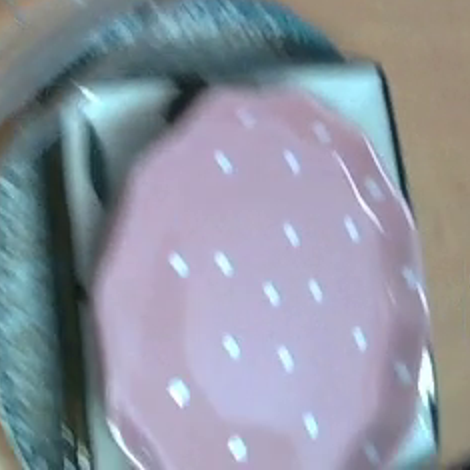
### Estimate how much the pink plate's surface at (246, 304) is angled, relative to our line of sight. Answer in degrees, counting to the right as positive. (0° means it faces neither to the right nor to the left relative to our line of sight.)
45

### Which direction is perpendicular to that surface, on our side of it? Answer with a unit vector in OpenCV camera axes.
[0.69, 0.07, -0.72]

